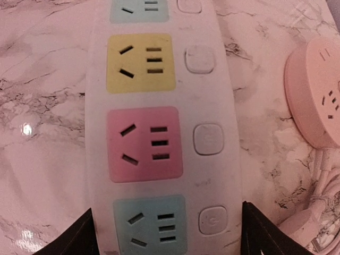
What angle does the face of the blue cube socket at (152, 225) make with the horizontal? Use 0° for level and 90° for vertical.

3 degrees

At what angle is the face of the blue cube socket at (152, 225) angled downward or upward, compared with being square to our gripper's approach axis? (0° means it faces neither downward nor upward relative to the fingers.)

33 degrees upward

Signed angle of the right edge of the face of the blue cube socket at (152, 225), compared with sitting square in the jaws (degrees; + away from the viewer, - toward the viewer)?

6

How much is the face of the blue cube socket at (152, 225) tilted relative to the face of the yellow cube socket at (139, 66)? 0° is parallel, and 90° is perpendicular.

0 degrees

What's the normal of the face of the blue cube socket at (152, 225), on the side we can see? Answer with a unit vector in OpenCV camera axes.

x=0.13, y=-0.12, z=-0.98

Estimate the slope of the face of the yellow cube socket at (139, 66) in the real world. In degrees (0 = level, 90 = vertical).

3 degrees

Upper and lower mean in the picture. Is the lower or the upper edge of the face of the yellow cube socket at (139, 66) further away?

the upper edge

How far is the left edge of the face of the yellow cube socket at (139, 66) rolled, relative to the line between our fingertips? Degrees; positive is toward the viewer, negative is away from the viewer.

6

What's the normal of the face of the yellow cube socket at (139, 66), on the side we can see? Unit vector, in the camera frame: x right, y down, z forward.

x=0.13, y=-0.12, z=-0.98

